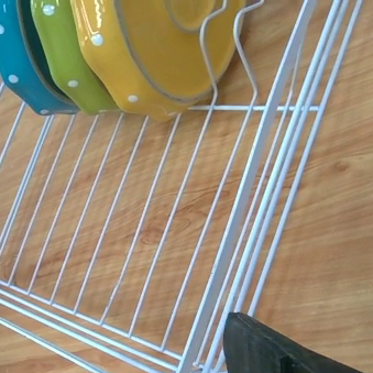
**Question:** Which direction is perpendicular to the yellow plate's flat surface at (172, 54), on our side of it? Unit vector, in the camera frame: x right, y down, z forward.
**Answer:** (0.83, 0.19, -0.52)

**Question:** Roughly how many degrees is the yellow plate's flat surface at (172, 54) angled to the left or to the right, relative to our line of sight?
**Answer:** Right by 55°

